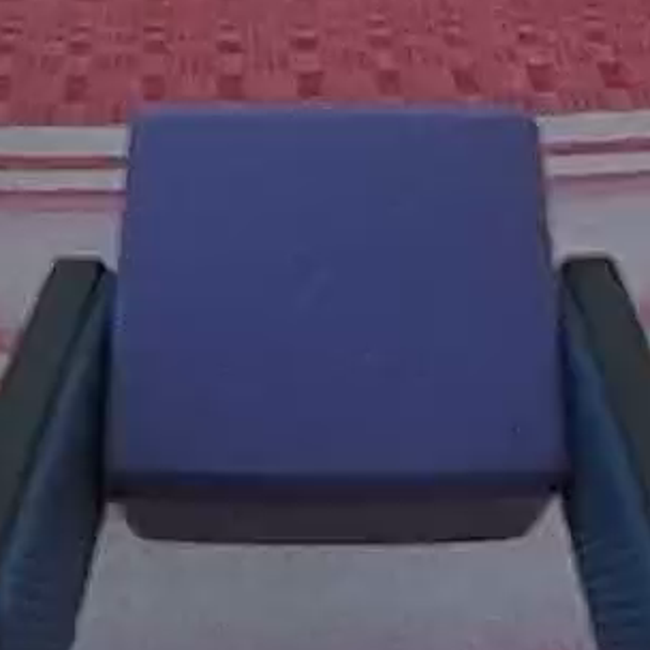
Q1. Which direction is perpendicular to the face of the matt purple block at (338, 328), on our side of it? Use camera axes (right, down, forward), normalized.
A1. (-0.01, -0.41, -0.91)

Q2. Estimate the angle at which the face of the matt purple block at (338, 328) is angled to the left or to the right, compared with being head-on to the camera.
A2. 0 deg.

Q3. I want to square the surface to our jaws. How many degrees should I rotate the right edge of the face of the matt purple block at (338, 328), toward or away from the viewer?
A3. Turn it 1 deg away from the viewer.

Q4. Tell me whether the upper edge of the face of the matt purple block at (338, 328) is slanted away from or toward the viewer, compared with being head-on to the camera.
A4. Away from the viewer.

